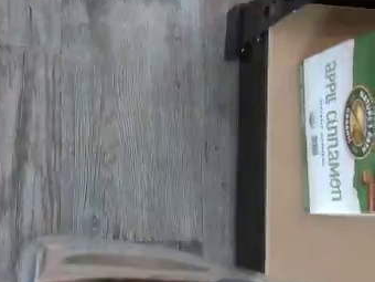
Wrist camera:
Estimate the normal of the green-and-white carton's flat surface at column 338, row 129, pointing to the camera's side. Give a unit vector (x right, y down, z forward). x=-0.95, y=0.00, z=-0.31
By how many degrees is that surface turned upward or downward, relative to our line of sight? 0°
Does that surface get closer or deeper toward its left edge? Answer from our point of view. Deeper
